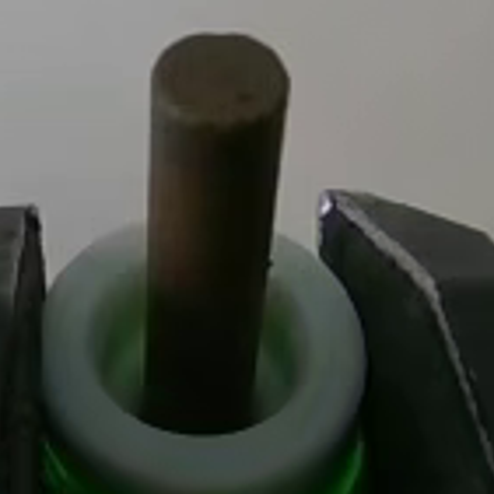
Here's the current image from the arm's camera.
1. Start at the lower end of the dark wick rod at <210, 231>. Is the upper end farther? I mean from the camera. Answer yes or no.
no
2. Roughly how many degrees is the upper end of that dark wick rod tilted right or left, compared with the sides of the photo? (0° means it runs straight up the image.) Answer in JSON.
{"direction": "right", "degrees": 4}
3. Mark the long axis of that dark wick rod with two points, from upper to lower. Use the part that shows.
<223, 33> and <197, 434>
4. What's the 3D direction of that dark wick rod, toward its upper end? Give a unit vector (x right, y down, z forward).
(0.07, -0.81, -0.59)
